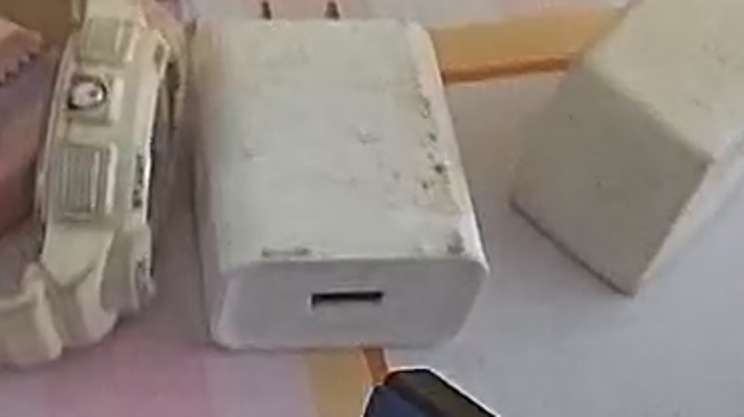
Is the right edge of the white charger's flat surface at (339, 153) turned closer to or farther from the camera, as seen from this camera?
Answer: farther from the camera
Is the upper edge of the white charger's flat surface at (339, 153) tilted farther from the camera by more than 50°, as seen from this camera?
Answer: no
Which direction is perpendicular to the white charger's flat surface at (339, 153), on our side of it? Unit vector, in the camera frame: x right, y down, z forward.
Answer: [0.19, -0.58, -0.79]
